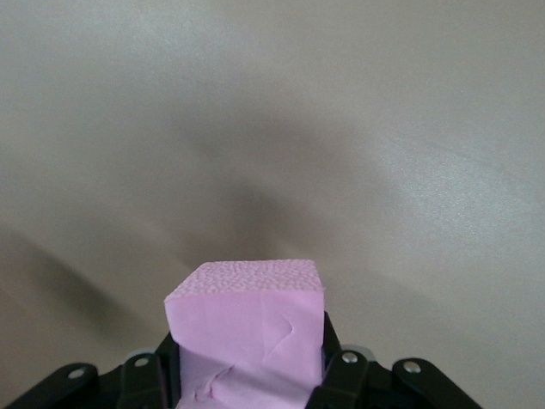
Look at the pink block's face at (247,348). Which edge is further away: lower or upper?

lower

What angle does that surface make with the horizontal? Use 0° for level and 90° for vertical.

10 degrees

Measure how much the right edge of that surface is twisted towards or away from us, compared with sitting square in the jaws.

towards by 2 degrees

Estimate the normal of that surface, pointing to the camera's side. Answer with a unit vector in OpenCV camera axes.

x=-0.05, y=0.08, z=-1.00

